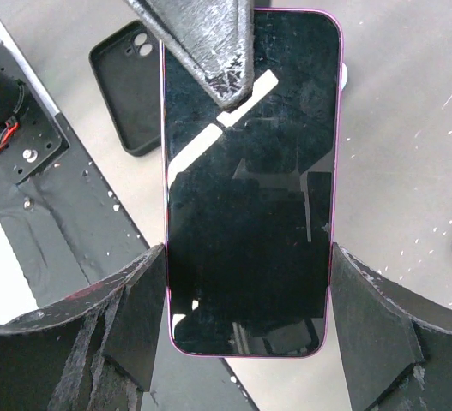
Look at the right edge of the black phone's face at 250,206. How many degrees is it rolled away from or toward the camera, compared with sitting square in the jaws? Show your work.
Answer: Normal (right, down, forward): x=-0.09, y=0.16, z=-0.98
Line between the fingertips: x=1.00, y=0.01, z=-0.09
Result: 0 deg
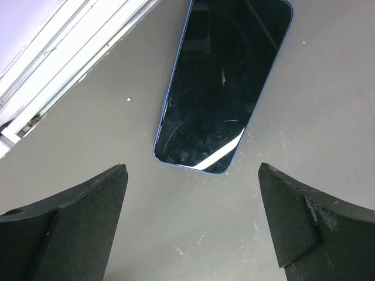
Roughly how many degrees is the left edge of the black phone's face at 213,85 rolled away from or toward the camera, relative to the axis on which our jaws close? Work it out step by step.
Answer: Normal (right, down, forward): x=-0.01, y=0.44, z=-0.90
Line between the fingertips: x=1.00, y=0.00, z=-0.03
Result: toward by 1 deg
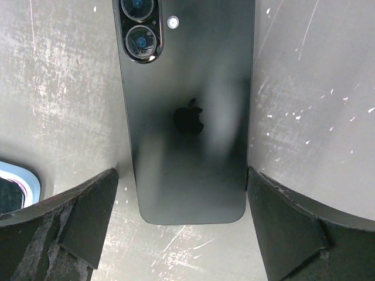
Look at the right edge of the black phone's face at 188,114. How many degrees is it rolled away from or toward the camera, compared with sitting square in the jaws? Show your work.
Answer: Normal (right, down, forward): x=0.00, y=0.32, z=-0.95
Line between the fingertips: x=1.00, y=0.01, z=0.01
Result: 0 deg
